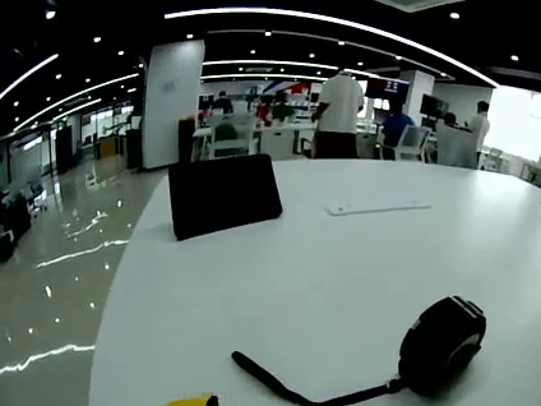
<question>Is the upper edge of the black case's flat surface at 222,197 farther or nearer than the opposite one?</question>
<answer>farther</answer>
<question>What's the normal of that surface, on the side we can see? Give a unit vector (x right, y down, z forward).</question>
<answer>(0.27, -0.28, -0.92)</answer>
